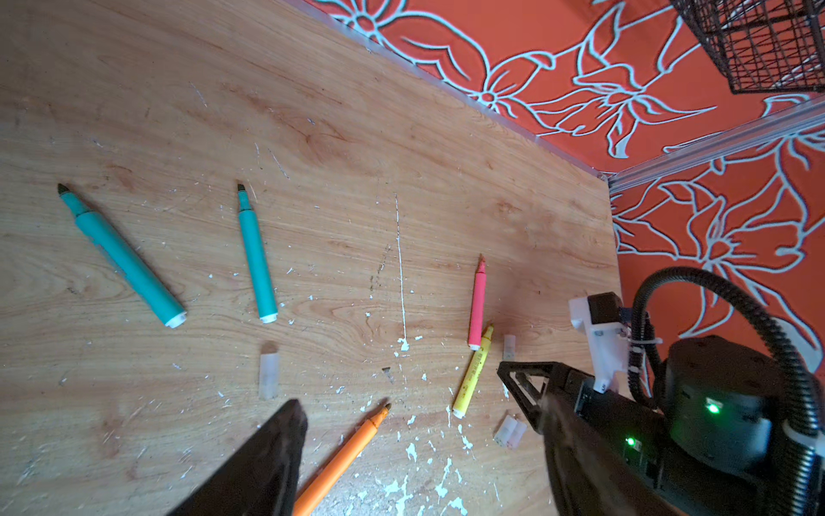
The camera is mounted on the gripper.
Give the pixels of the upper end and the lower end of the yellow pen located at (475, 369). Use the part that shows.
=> (492, 324) and (456, 417)
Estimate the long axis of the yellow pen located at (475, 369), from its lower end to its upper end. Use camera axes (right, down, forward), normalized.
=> x=0.49, y=-0.74, z=0.46
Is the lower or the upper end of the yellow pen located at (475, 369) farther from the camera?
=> Upper
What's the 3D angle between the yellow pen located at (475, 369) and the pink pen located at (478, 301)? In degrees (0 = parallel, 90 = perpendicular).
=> 23 degrees
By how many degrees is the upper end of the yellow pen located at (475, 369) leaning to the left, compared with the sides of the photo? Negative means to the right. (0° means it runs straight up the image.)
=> -21
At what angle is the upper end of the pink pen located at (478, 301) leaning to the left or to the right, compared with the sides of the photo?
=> Right by 5 degrees
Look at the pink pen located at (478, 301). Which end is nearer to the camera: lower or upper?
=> Lower
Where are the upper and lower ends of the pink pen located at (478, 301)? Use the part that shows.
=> (482, 255) and (473, 350)
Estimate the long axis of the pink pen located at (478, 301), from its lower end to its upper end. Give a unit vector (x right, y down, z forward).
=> x=0.18, y=-0.93, z=0.31
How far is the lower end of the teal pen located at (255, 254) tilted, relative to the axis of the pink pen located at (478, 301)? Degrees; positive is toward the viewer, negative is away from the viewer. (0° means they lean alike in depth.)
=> -1
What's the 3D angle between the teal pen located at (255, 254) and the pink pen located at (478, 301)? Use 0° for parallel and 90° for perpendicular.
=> 30 degrees
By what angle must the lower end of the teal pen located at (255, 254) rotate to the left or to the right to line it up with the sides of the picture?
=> Turn it left by 12 degrees
